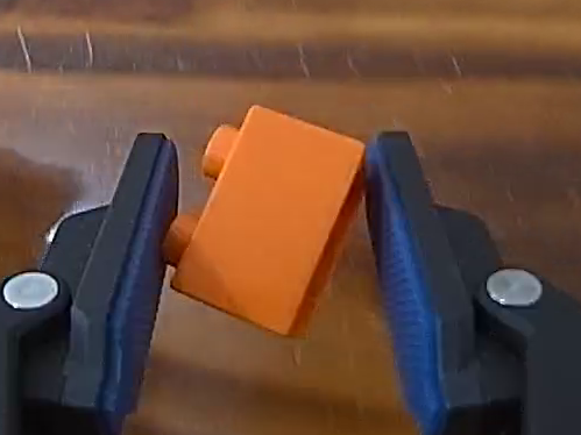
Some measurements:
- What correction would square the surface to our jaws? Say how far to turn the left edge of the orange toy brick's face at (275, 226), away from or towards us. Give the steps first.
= Normal (right, down, forward): (-0.03, -0.13, -0.99)
Line between the fingertips: (1.00, 0.00, 0.03)
Result: turn it towards us by 3°
